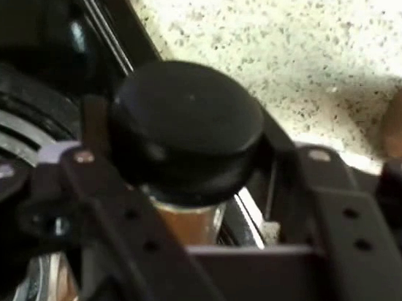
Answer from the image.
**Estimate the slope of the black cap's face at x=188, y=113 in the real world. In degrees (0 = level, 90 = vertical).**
54 deg

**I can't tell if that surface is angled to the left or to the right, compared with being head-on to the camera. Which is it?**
right

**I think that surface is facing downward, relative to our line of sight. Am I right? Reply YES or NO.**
NO

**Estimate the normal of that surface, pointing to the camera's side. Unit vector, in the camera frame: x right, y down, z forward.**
(0.19, -0.70, -0.68)

